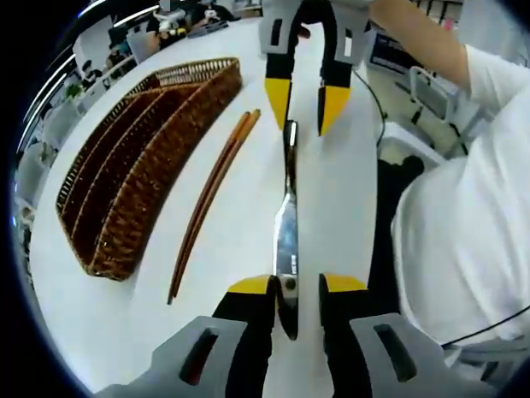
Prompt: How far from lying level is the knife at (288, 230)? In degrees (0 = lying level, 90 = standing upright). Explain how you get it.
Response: Ends: upper (291, 120); lower (285, 339)
Axis, lower to upper (right, down, forward): [0.08, -0.89, 0.45]
Up: [-0.09, -0.46, -0.88]
Result: 0°

